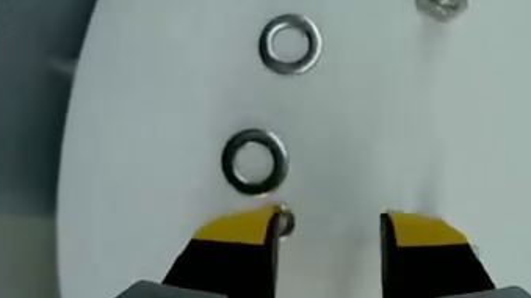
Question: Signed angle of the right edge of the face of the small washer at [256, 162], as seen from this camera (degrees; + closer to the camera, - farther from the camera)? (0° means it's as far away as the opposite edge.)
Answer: 11

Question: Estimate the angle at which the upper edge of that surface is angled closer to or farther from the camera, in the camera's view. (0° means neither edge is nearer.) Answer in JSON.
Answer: {"direction": "farther", "degrees": 1}

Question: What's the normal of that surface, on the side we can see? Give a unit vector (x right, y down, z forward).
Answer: x=-0.16, y=-0.05, z=-0.99

